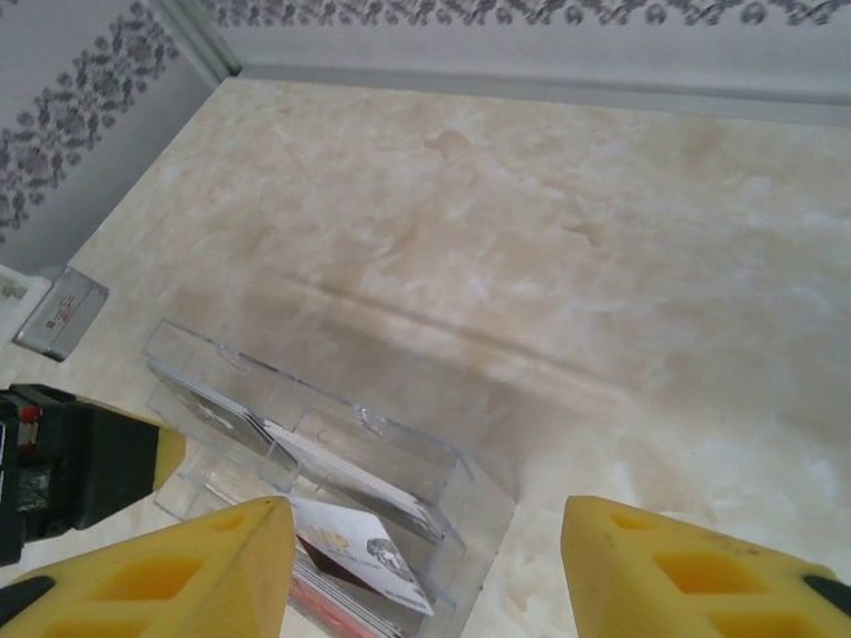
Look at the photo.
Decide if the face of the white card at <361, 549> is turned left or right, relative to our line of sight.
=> left
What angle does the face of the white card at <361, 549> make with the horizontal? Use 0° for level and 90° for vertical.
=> 58°
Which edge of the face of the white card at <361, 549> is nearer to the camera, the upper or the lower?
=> upper
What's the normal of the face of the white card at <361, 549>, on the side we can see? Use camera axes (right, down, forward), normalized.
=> (-0.60, 0.44, -0.67)
